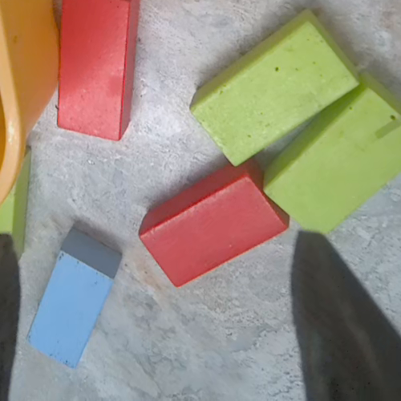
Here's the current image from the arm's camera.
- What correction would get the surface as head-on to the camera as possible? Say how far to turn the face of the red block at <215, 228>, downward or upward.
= Turn it 41° up
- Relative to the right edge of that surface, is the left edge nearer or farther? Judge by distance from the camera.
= Farther
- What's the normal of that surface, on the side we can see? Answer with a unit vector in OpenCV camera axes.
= x=-0.16, y=0.62, z=-0.77
